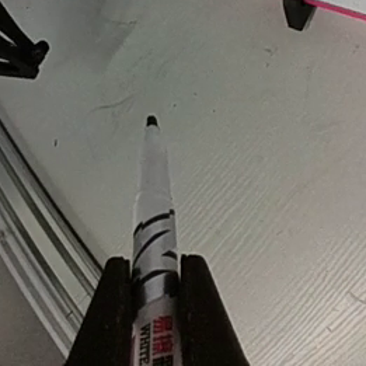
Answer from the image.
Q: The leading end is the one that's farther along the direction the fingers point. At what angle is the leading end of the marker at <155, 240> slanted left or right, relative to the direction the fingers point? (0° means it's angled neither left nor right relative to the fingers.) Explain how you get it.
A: Ends: upper <155, 115>; lower <155, 365>
Axis, lower to upper (right, down, forward): x=-0.05, y=-0.64, z=0.76
Fingers: x=-0.04, y=-0.70, z=0.71
Result: 0 degrees.
